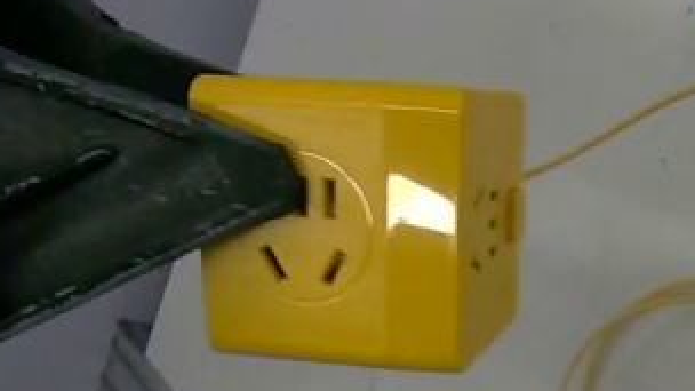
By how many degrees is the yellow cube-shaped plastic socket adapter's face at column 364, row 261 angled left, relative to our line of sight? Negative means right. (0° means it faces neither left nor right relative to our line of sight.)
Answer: 20
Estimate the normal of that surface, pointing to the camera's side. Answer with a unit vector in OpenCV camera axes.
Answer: x=-0.36, y=0.03, z=-0.93
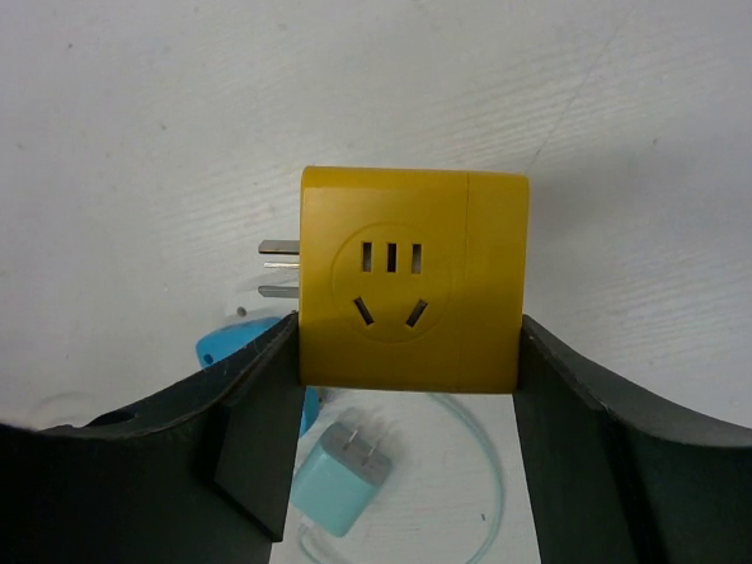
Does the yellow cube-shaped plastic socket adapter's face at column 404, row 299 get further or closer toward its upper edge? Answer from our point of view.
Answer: closer
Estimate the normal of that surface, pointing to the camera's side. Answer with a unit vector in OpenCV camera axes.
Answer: x=-0.13, y=0.15, z=-0.98
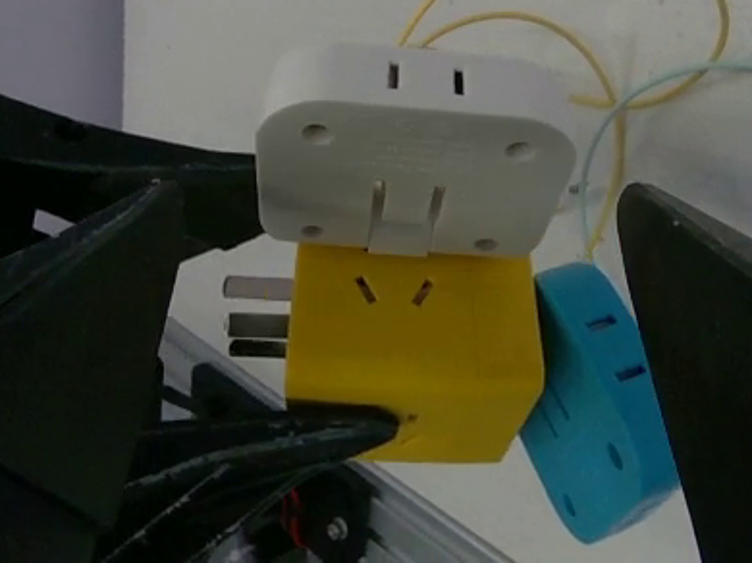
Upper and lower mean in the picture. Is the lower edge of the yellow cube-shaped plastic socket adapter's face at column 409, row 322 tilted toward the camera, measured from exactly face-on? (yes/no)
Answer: yes
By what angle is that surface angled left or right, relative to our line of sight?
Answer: right by 5 degrees
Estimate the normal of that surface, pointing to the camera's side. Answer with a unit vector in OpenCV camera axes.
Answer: x=0.04, y=-0.40, z=-0.91
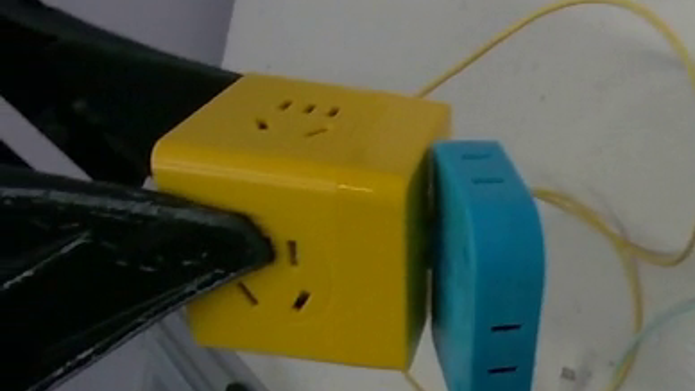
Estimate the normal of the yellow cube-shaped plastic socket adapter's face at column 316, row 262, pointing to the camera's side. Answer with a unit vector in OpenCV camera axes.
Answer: x=-0.28, y=0.40, z=-0.87
